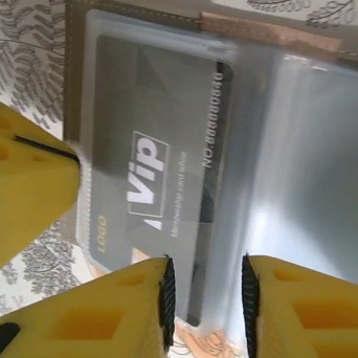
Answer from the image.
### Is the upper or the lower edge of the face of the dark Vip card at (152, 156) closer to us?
the upper edge

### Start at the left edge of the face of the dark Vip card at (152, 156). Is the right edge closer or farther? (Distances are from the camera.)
closer

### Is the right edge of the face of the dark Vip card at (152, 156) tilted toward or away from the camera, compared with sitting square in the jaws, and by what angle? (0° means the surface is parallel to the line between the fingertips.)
33 degrees toward the camera

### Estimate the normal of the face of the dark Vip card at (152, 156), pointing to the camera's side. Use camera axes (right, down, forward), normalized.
(-0.60, 0.26, -0.76)

